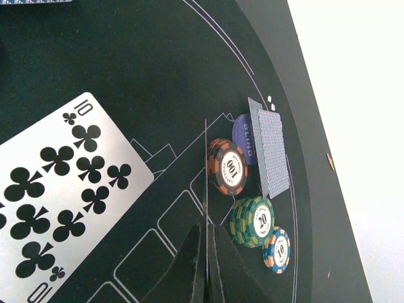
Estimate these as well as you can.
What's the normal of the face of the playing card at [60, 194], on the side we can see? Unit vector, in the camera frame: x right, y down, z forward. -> [0.72, -0.10, -0.69]
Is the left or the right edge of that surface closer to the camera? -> Left.
